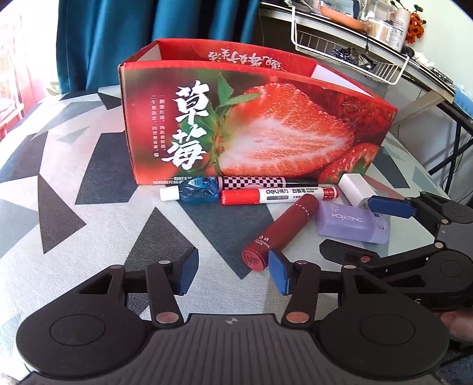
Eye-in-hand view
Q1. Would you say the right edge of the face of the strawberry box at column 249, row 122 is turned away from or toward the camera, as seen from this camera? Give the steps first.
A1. Normal (right, down, forward): x=0.18, y=0.69, z=-0.70
Result: Away from the camera

